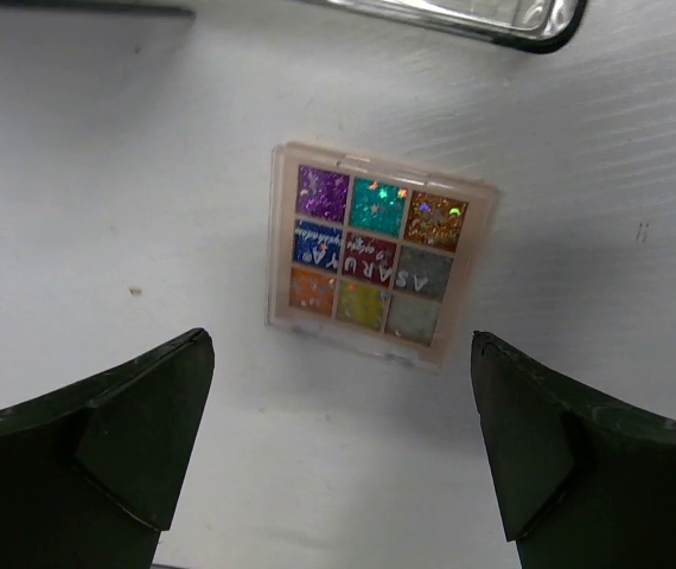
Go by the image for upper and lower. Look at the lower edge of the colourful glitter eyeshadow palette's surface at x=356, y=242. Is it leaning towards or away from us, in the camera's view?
Away from us

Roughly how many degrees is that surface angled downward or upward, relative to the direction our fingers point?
Upward by 22 deg

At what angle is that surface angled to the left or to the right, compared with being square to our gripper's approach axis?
To the left by 17 deg

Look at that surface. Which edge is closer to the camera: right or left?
The right edge

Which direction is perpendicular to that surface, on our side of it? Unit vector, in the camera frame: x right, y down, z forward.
x=-0.32, y=0.45, z=-0.83

